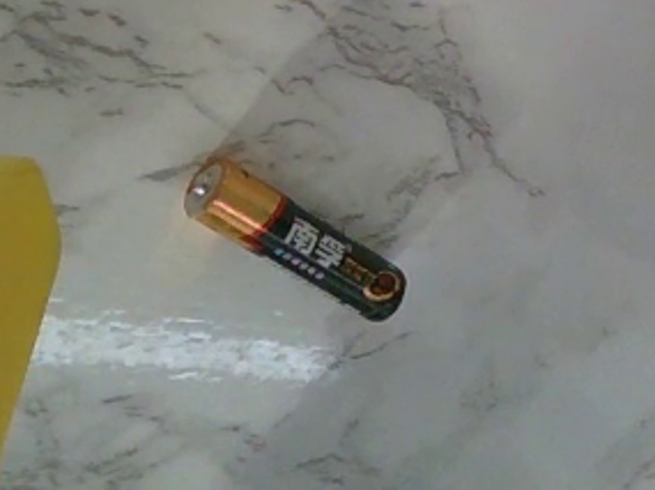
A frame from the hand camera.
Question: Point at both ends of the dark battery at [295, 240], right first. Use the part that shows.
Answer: [400, 302] and [192, 178]

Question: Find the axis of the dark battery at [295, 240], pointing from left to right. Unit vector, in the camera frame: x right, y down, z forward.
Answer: [0.73, 0.43, 0.53]

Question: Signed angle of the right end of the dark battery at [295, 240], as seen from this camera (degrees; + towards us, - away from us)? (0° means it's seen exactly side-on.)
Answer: -31

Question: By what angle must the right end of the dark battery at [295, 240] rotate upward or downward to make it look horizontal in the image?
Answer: Turn it 31 degrees up.

